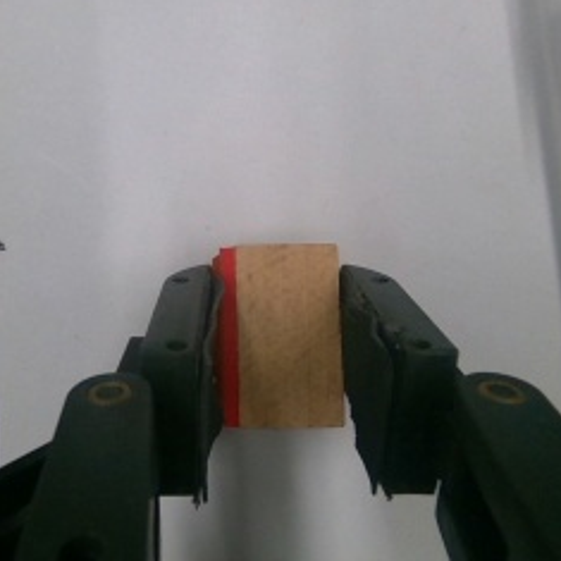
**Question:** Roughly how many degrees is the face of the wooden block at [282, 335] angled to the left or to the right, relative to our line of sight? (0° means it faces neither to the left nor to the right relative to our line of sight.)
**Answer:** right by 6°

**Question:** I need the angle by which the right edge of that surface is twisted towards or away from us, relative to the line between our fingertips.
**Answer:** 0°

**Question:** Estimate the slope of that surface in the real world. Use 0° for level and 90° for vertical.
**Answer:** 3°

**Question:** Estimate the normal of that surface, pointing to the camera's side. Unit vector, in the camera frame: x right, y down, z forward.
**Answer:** (0.09, -0.04, -0.99)

